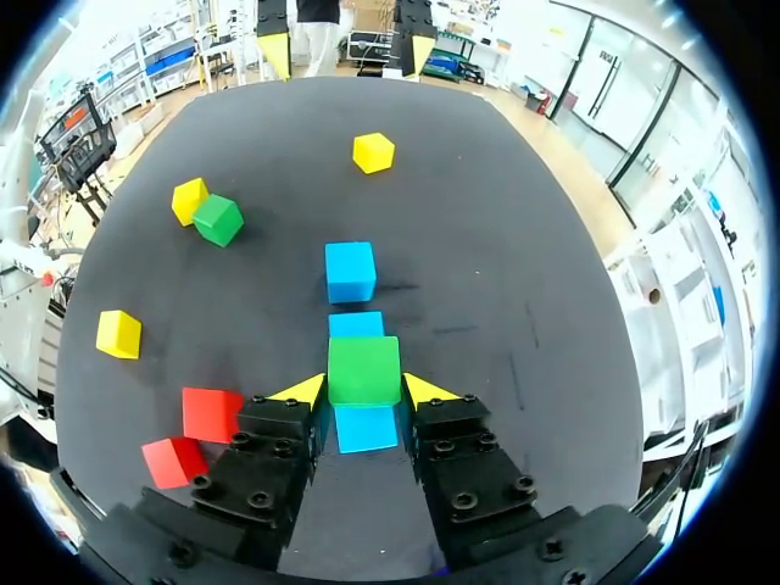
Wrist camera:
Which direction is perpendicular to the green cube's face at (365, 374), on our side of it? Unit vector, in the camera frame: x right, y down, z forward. (0.11, -0.45, -0.89)
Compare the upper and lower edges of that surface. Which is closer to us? the lower edge
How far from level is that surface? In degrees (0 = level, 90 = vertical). 3 deg
